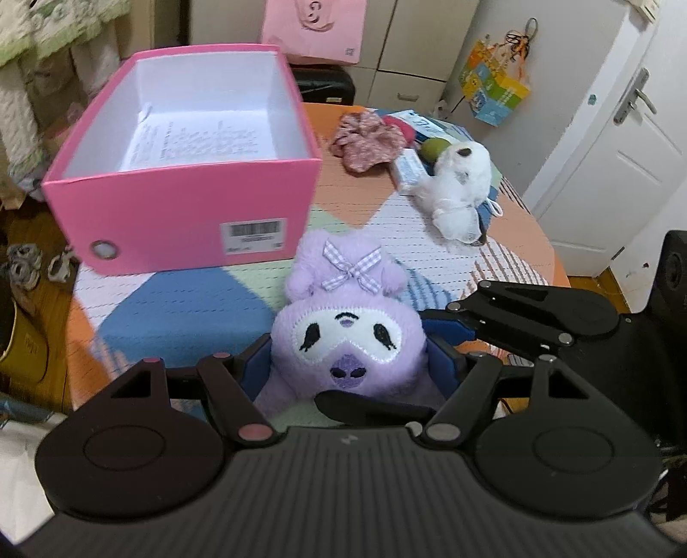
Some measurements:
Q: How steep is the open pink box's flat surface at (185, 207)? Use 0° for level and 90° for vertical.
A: 90°
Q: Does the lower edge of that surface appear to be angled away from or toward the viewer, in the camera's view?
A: Away from the viewer
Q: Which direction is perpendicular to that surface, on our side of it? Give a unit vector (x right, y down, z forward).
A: x=0.26, y=0.84, z=-0.49
